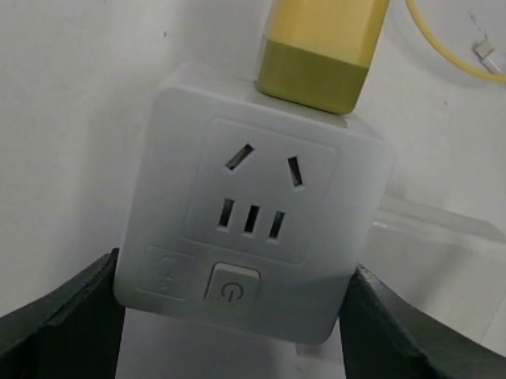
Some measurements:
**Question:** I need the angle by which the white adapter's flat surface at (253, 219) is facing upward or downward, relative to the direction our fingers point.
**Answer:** Upward by 33 degrees.

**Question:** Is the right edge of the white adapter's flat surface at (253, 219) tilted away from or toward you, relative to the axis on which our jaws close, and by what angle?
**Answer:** Away from me by 4 degrees.

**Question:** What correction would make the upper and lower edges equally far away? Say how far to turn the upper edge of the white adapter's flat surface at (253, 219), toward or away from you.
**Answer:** Turn it away from me by 18 degrees.

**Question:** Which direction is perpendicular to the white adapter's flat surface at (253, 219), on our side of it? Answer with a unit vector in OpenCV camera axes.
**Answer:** [0.05, 0.26, -0.97]

